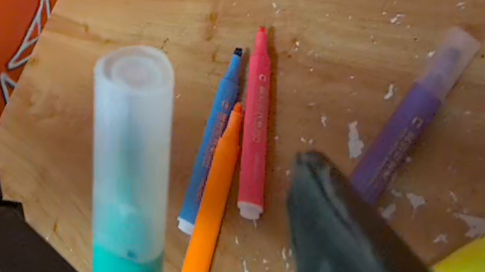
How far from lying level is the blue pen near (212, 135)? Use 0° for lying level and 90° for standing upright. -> 3°
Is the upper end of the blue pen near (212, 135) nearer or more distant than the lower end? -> More distant
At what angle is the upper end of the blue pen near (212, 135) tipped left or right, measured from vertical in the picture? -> Right by 19°
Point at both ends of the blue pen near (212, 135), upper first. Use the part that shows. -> (242, 49) and (180, 230)
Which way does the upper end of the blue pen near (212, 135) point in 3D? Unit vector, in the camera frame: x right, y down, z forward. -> (0.37, -0.91, 0.18)
